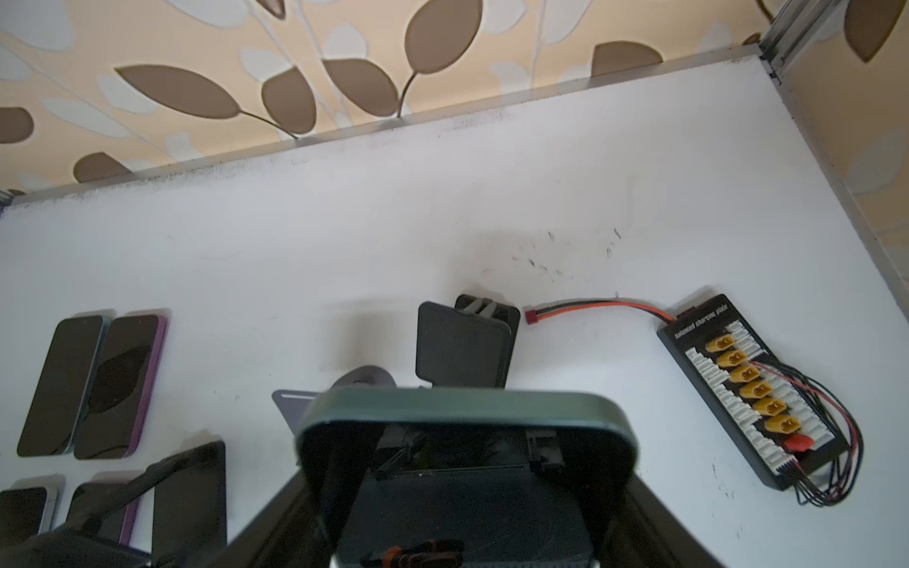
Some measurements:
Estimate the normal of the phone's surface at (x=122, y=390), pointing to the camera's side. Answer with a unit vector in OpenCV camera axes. (-0.16, -0.30, -0.94)
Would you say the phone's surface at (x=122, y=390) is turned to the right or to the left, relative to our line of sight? to the left
